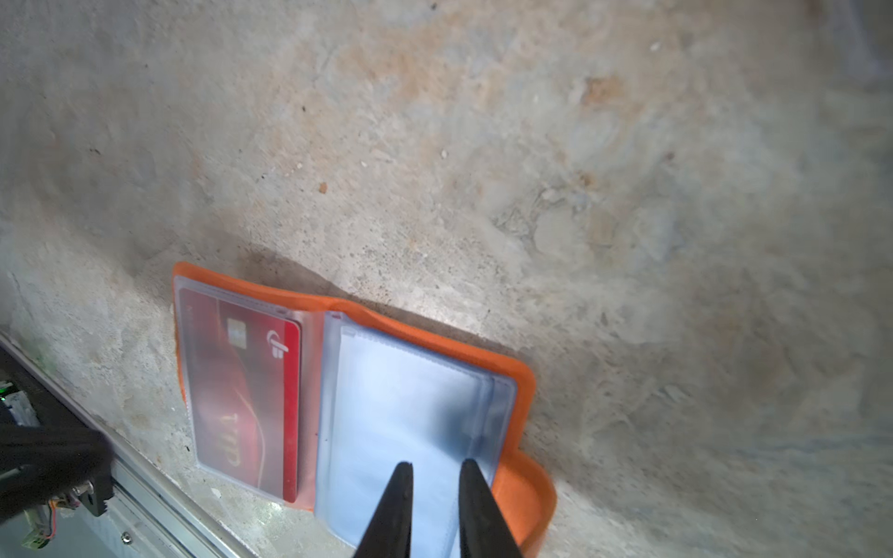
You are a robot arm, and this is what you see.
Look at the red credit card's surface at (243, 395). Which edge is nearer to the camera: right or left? right
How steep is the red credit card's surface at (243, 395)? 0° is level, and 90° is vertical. 7°
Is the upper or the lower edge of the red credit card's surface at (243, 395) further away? lower
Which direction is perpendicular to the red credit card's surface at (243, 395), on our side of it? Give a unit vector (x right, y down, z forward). x=-0.23, y=0.25, z=-0.94
